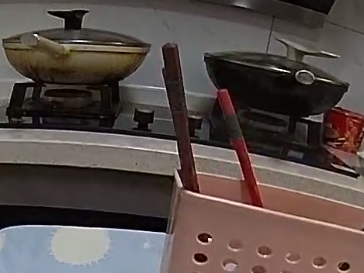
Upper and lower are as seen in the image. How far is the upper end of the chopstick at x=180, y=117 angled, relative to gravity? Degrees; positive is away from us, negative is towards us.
-19
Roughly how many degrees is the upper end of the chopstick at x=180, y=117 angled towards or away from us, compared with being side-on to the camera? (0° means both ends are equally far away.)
26° towards us
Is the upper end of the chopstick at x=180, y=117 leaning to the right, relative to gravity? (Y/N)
N
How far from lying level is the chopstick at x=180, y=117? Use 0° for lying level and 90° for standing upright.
66°
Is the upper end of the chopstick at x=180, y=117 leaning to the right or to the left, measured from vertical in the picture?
To the left
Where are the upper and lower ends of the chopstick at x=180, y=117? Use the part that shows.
x=167, y=43 and x=191, y=193
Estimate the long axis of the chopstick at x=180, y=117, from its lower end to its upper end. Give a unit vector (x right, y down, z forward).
[-0.13, -0.88, -0.47]
